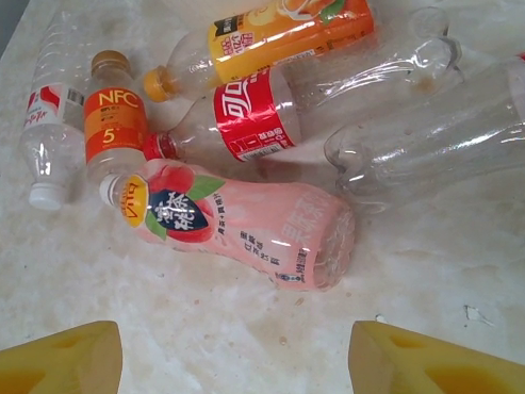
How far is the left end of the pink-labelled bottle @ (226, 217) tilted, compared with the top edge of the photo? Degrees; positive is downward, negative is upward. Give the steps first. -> Ends: left (102, 180); right (351, 253)
Result: -16
